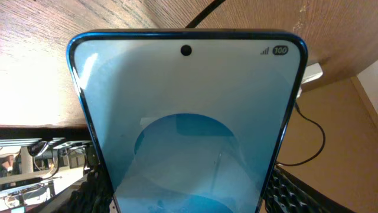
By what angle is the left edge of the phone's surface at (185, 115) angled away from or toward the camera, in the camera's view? Away by 1 degree
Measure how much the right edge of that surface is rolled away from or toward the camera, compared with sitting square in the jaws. 0 degrees
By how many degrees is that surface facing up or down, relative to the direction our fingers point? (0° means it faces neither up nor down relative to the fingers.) Down by 2 degrees
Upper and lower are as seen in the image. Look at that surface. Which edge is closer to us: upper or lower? Upper
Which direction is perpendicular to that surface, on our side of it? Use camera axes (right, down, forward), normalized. x=0.00, y=0.47, z=-0.88
